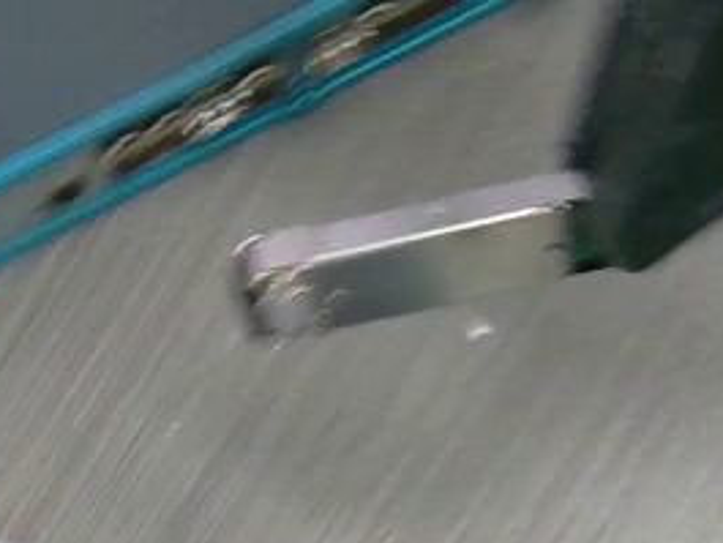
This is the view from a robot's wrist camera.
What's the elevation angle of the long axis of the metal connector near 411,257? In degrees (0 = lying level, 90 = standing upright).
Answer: 3 degrees
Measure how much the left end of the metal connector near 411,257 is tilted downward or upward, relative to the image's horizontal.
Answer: down by 13 degrees
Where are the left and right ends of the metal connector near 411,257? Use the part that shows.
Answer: 239,298 and 592,214
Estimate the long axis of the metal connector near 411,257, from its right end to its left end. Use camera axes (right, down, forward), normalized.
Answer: x=-0.98, y=0.21, z=0.02
